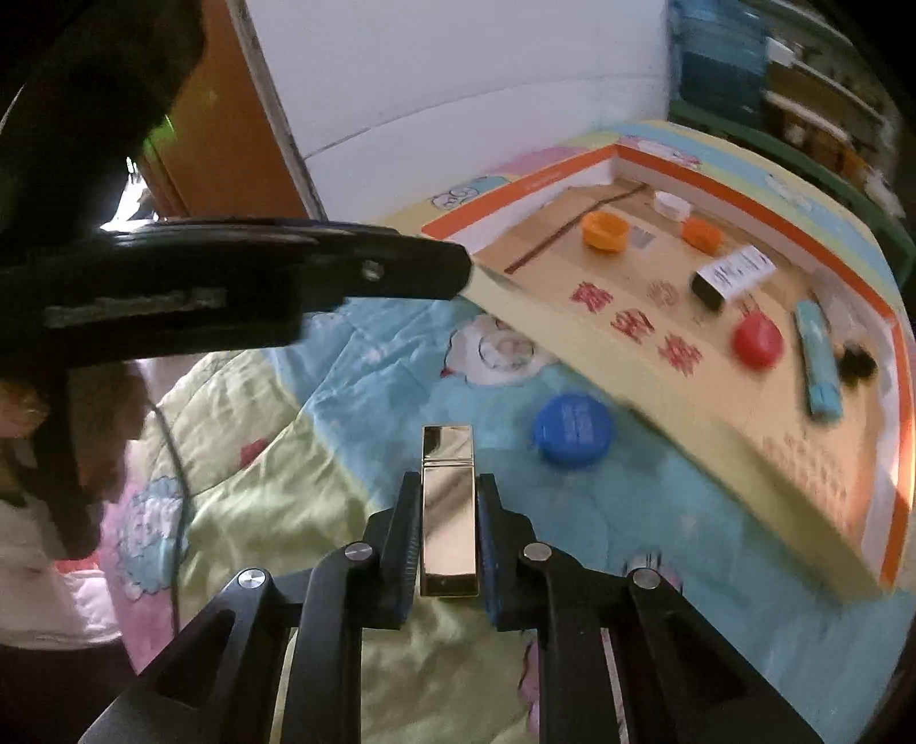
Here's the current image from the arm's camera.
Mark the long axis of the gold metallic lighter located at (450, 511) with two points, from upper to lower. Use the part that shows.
(450, 425) and (450, 596)
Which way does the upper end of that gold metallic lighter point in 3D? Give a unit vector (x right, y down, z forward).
(-0.01, -0.82, 0.57)
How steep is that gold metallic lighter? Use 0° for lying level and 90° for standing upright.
2°
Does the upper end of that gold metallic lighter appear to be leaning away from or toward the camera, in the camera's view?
away from the camera
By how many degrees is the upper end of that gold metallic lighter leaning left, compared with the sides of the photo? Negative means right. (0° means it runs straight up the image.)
0
